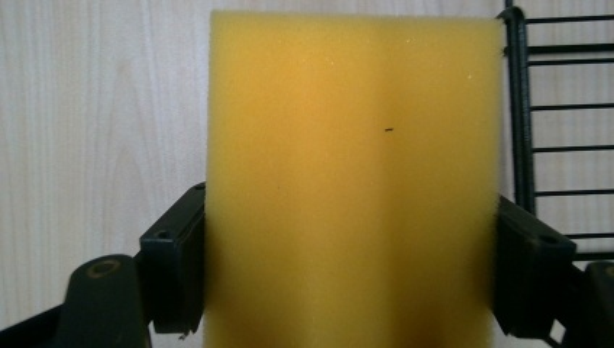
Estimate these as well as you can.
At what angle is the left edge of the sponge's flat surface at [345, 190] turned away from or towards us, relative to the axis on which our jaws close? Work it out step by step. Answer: Normal (right, down, forward): (0.02, 0.08, -1.00)
Line between the fingertips: (1.00, 0.01, 0.01)
Result: 1° towards
